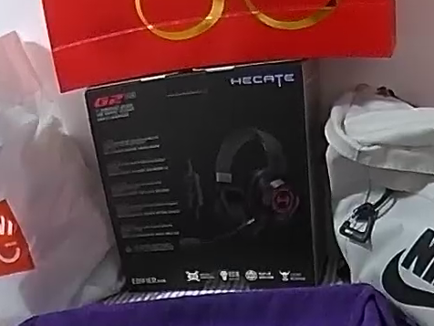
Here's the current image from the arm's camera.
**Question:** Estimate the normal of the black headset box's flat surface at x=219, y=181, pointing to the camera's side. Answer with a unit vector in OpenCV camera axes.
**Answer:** [-0.27, 0.28, -0.92]

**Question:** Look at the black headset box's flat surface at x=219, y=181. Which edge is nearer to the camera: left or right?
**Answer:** The right edge.

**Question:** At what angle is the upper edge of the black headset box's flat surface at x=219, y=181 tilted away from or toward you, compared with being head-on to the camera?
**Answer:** Toward me by 19°.

